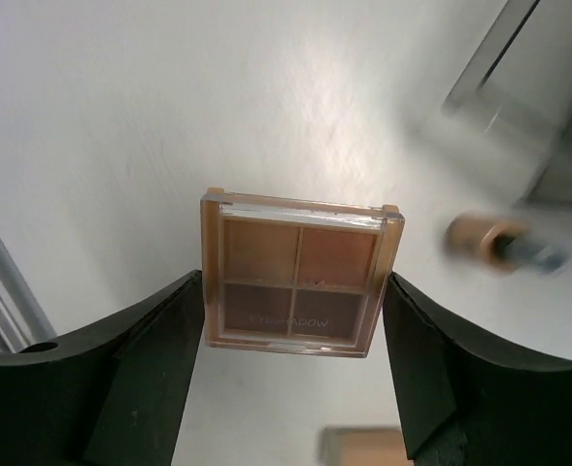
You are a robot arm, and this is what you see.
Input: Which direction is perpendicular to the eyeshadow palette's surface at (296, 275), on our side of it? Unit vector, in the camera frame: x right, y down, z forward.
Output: (-0.05, 0.47, -0.88)
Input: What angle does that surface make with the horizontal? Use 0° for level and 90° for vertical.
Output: 21°
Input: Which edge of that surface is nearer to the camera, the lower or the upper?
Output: upper
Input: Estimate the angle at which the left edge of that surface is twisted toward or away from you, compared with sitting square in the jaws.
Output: 1° toward
